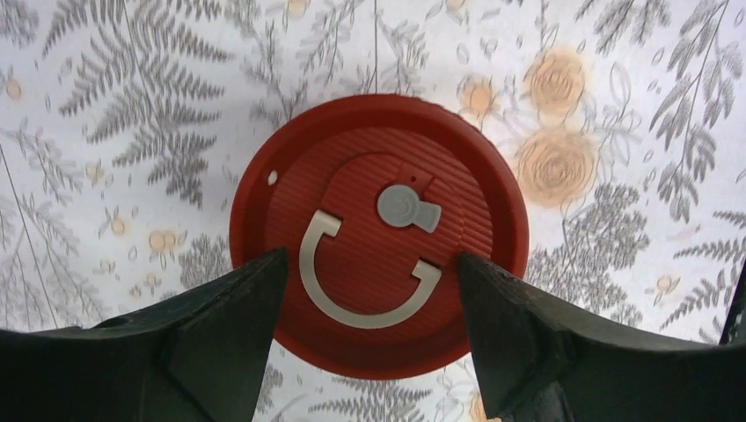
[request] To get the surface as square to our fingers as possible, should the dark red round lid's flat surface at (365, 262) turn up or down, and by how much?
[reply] turn it down by 42°
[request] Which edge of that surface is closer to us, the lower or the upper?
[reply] upper
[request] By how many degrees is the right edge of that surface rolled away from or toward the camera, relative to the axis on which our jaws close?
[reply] toward by 1°
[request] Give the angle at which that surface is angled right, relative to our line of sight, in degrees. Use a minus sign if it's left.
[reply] -3
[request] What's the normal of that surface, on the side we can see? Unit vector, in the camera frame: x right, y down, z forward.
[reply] [-0.03, 0.13, -0.99]
